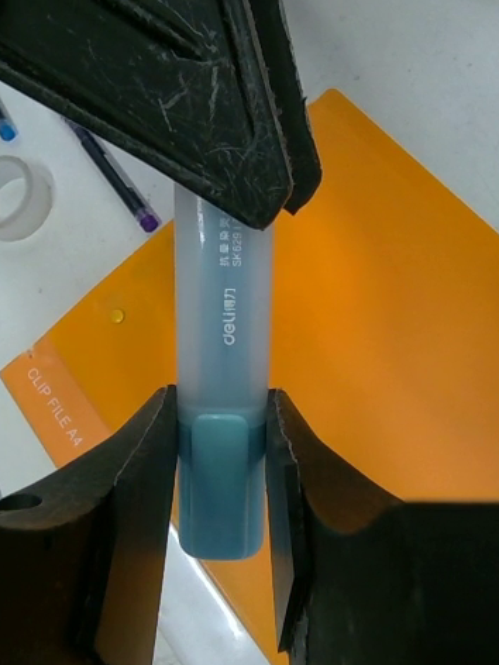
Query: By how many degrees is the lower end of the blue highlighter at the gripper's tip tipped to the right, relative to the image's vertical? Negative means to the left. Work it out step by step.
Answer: Ends: lower [222, 560]; upper [223, 186]
Result: 0
